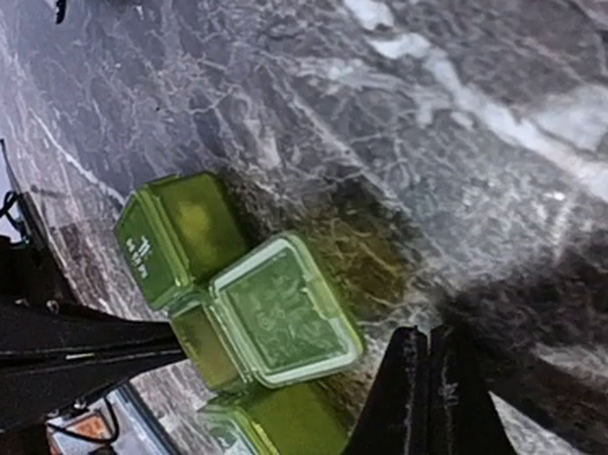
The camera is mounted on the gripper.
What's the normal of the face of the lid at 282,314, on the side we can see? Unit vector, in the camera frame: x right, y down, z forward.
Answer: x=-0.72, y=0.30, z=-0.63
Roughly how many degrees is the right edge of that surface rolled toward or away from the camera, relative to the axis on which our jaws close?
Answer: toward the camera by 33°
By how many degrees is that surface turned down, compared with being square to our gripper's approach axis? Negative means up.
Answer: -20
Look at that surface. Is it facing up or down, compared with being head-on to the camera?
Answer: down
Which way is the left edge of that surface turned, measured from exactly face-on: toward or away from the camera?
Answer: away from the camera
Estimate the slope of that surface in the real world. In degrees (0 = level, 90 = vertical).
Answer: 8°
